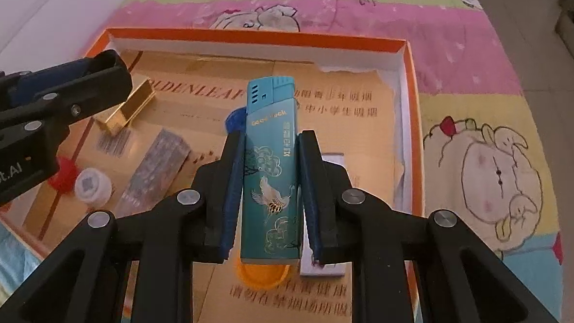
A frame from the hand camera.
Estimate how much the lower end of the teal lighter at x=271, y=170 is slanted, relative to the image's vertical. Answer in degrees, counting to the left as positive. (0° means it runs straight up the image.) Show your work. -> Ends: lower x=271, y=264; upper x=271, y=76
Result: 0
